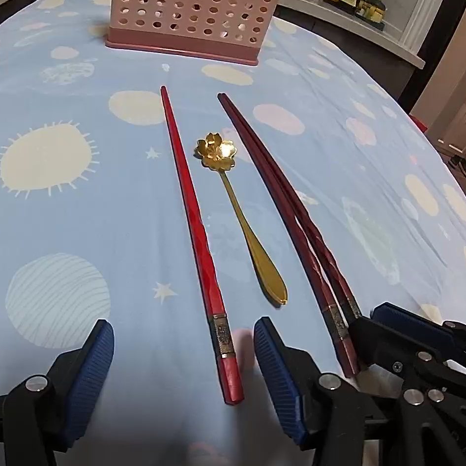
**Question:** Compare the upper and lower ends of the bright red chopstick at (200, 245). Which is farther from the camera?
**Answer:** The upper end.

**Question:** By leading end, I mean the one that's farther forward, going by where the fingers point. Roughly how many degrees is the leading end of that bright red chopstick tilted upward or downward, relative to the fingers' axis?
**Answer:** 43° upward.

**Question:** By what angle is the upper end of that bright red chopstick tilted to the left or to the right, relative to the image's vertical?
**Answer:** 13° to the left.

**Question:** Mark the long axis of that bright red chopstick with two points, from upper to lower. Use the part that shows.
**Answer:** (161, 86) and (235, 404)

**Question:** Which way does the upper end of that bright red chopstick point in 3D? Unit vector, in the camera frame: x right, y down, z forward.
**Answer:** x=-0.25, y=-0.82, z=0.52

